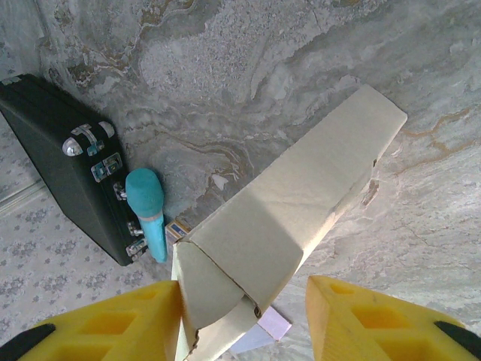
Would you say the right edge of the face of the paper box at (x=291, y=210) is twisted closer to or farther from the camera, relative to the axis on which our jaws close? farther from the camera
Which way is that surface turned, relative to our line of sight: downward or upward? upward
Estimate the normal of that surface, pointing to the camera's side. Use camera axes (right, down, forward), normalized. [0.23, -0.52, -0.82]
